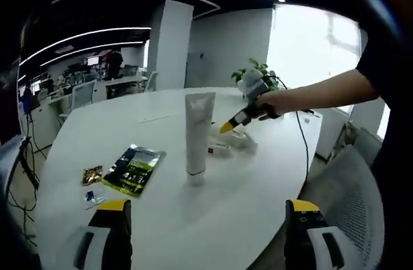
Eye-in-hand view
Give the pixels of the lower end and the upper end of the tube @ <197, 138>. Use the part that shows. <195, 185> and <200, 91>
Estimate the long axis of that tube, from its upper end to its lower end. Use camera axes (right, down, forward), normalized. (-0.08, 0.89, 0.44)
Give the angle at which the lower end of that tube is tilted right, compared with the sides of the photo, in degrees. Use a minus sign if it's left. -3
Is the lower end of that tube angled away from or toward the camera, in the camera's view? Away.
